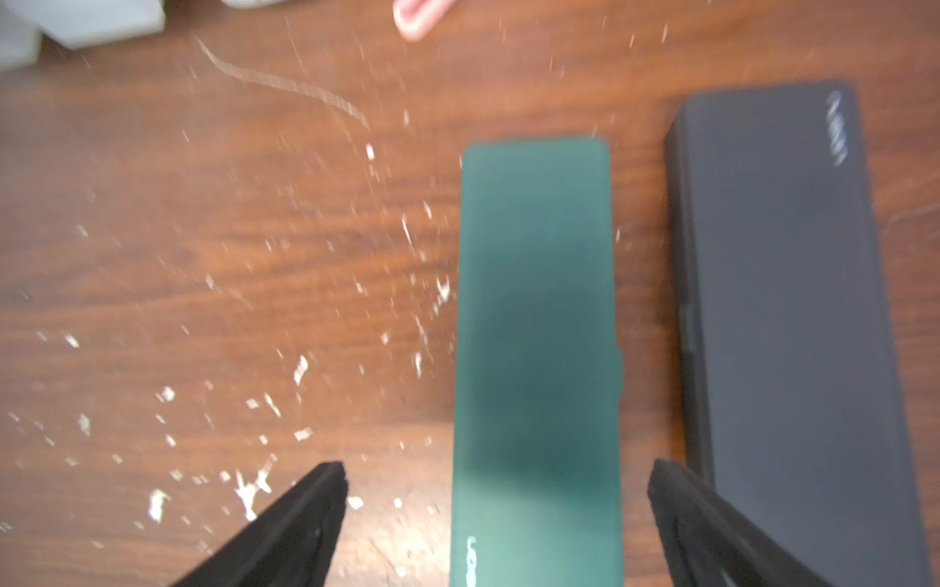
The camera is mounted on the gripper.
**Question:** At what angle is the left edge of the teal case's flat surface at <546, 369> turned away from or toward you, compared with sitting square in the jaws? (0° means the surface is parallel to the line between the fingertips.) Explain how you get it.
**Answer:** Normal (right, down, forward): [-0.18, -0.18, -0.97]
Line between the fingertips: [1.00, 0.01, -0.05]
Result: 8° away

